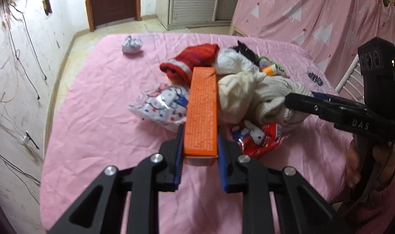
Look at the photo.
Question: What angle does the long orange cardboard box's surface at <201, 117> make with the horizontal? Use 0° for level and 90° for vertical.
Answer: 5 degrees.

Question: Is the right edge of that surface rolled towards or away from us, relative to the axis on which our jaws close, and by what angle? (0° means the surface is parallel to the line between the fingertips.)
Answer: Away from us by 2 degrees.

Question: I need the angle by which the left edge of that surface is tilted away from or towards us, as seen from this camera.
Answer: Towards us by 4 degrees.

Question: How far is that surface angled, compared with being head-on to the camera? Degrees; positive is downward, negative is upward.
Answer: -32

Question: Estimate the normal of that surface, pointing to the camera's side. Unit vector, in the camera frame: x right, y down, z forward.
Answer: (0.04, -0.53, -0.84)

